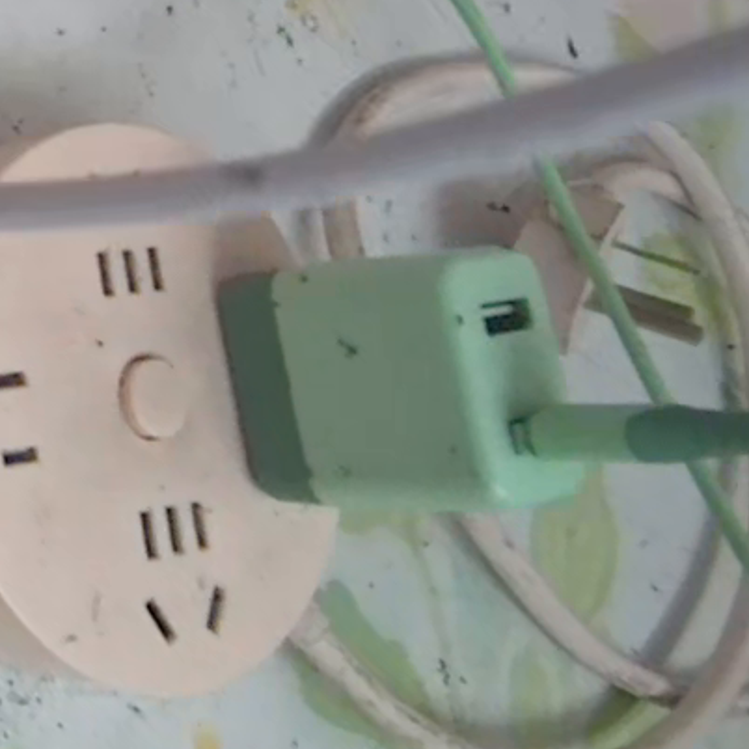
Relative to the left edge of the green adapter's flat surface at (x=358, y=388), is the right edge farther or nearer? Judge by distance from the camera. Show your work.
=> Normal (right, down, forward): x=-0.56, y=0.13, z=-0.82
Result: Nearer.
